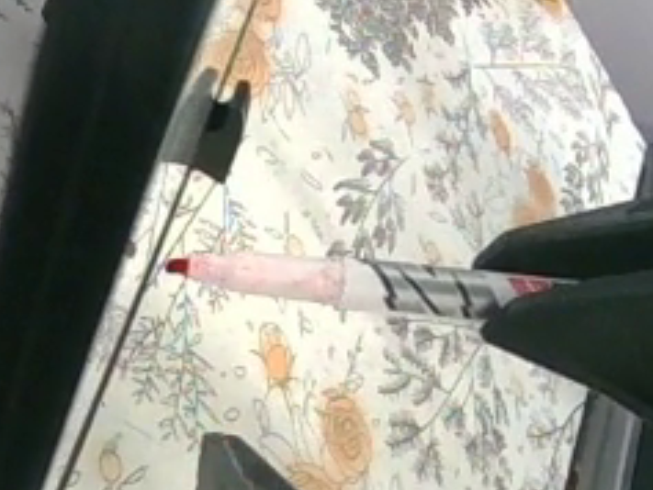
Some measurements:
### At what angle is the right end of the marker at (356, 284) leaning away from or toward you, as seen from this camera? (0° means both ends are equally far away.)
9 degrees away from me

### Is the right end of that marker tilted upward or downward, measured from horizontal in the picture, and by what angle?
5 degrees downward

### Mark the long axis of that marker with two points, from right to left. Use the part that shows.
(558, 303) and (166, 266)

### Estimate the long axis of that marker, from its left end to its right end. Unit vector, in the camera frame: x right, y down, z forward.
[0.99, 0.10, 0.13]

